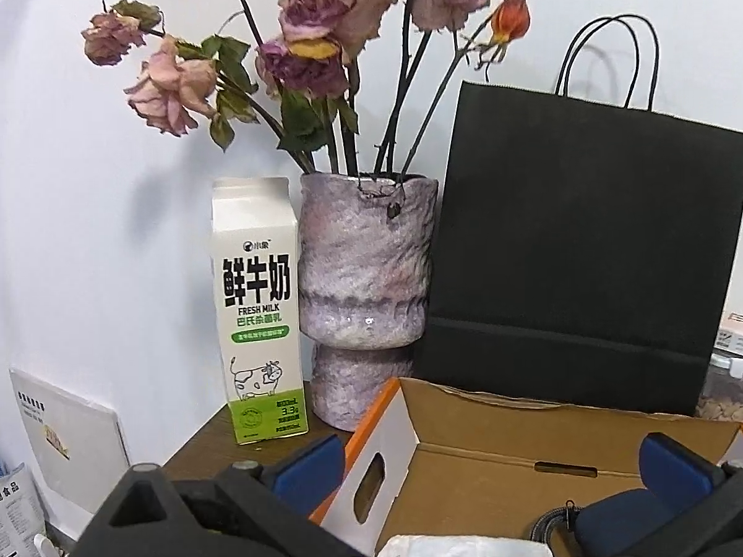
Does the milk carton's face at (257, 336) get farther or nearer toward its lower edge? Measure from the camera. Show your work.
Normal (right, down, forward): x=0.36, y=0.23, z=-0.90
Result: farther
